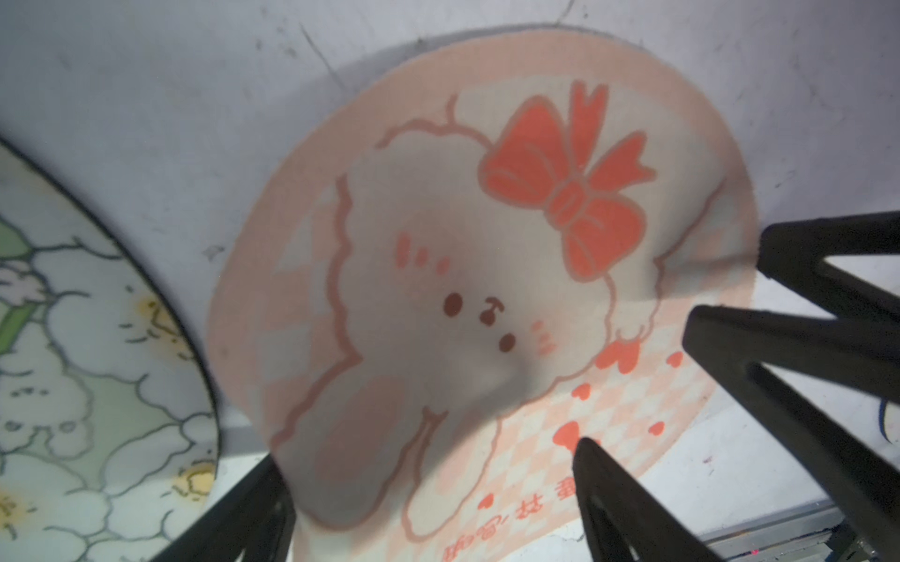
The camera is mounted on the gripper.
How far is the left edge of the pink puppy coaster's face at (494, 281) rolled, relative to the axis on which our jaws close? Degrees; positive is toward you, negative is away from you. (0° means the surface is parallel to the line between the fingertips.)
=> 16
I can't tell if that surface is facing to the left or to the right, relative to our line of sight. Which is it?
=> to the right
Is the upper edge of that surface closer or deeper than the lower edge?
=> closer
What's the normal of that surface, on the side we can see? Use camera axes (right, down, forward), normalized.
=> (0.29, 0.34, -0.89)
